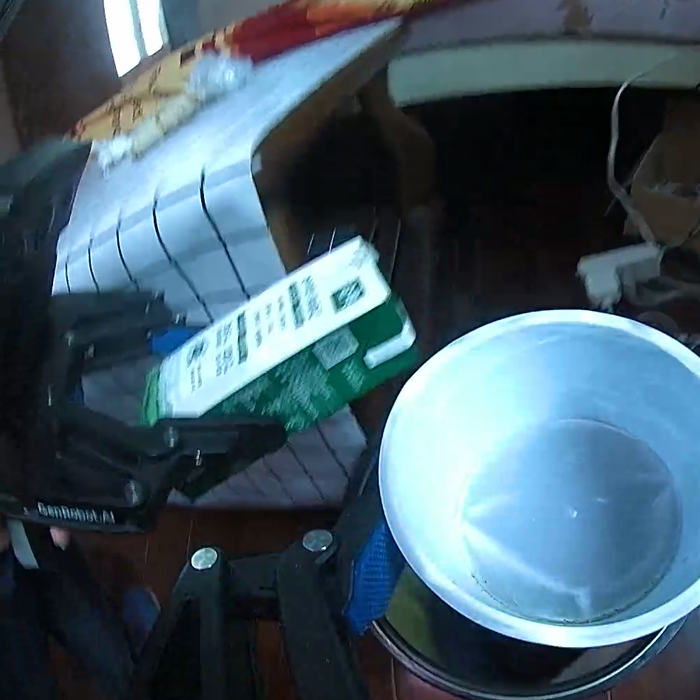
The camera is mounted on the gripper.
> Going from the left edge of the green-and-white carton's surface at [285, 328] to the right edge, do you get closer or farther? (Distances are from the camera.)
Closer
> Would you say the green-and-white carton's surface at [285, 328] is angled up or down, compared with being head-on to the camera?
Up
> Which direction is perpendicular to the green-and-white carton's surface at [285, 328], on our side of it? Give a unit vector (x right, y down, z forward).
[-0.44, -0.63, -0.64]
